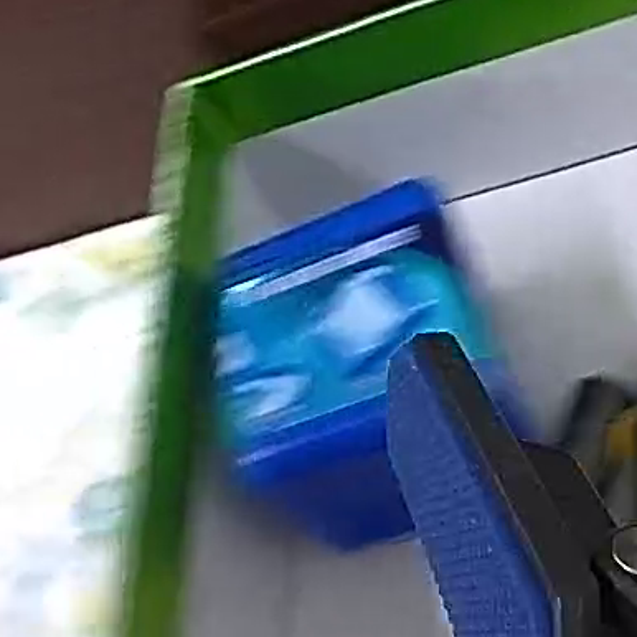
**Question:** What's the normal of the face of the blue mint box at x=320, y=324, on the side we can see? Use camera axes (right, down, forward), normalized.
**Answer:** (-0.39, -0.49, -0.78)

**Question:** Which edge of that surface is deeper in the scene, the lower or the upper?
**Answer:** Upper.

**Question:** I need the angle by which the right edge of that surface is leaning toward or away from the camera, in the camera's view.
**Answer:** Toward by 26 deg.

